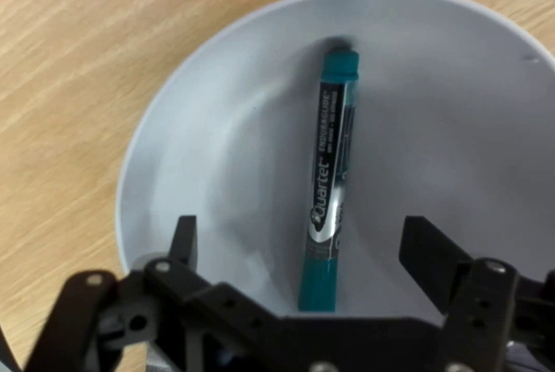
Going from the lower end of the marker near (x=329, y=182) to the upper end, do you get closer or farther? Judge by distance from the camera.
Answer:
Closer
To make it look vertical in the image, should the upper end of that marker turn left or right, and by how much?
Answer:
Turn it left by 6 degrees
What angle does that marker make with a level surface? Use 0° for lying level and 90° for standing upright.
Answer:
1 degree
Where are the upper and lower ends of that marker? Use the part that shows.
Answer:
(x=343, y=48) and (x=315, y=313)
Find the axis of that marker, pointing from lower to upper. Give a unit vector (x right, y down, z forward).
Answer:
x=0.05, y=-0.93, z=-0.35
